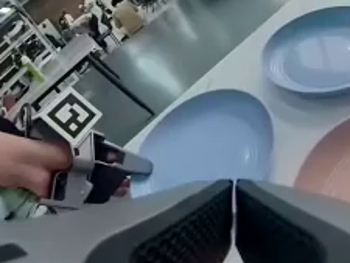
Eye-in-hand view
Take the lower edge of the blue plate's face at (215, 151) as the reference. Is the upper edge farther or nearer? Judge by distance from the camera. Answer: farther
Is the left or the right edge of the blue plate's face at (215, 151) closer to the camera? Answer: right
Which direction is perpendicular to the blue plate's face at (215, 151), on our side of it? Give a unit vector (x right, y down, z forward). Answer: x=-0.55, y=-0.57, z=-0.61
